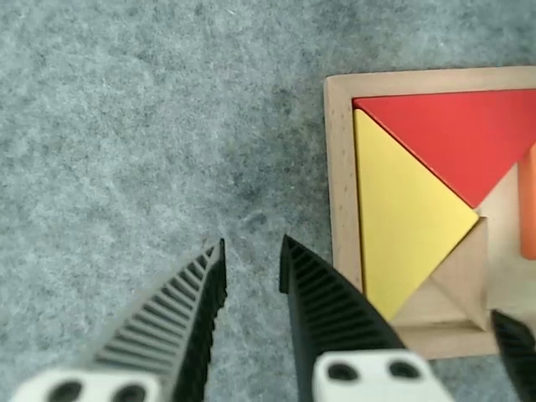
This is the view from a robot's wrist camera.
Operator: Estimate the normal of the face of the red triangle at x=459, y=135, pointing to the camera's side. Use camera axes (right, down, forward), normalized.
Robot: (0.03, -0.01, -1.00)
